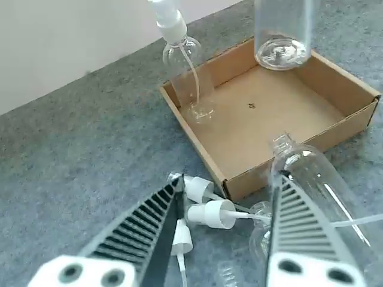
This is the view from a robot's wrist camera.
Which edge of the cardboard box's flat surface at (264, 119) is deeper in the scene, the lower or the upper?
the upper edge
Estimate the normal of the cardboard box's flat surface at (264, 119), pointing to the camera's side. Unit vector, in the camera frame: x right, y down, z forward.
(-0.27, -0.59, -0.76)
